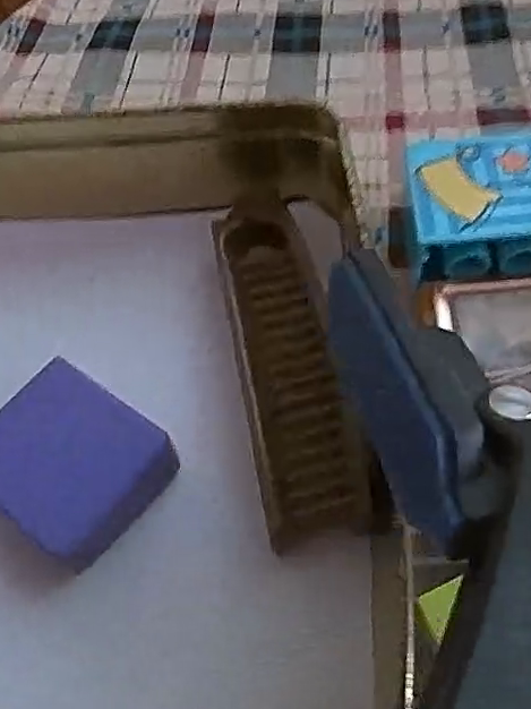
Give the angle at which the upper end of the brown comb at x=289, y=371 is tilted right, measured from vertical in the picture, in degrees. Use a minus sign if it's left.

-12

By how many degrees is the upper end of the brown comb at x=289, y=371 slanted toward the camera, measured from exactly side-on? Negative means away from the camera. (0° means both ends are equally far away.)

-28

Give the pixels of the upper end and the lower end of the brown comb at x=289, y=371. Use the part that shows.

x=249, y=200 and x=324, y=541

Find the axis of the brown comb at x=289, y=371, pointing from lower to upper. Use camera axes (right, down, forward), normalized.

(-0.18, -0.86, 0.47)

